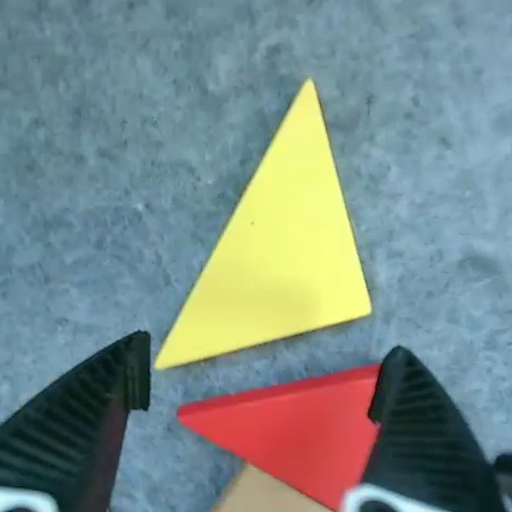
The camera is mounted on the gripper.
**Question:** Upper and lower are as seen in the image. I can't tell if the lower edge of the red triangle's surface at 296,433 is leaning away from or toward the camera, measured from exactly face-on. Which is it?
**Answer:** away from the camera

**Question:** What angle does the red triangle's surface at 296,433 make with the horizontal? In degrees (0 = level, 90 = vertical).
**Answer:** 0°

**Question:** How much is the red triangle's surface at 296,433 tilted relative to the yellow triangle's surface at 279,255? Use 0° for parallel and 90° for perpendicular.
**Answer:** 2°

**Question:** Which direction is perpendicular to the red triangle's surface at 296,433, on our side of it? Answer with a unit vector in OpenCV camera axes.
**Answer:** x=0.02, y=0.19, z=-0.98

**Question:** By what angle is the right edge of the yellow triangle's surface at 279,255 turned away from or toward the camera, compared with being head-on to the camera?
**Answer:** 4° away from the camera

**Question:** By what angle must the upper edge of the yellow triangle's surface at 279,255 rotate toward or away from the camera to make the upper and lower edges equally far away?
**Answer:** turn it 9° away from the camera

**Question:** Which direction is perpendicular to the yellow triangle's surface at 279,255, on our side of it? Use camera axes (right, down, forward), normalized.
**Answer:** x=0.02, y=0.15, z=-0.99

